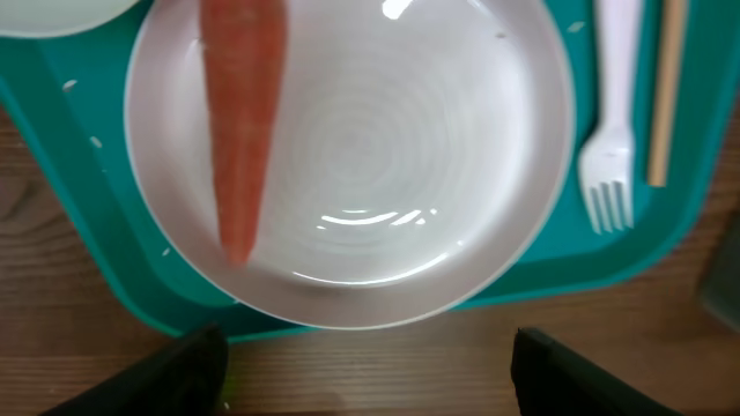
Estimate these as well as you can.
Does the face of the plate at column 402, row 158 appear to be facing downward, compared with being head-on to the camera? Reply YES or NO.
YES
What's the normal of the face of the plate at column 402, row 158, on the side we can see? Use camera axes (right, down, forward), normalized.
x=0.03, y=0.44, z=-0.90
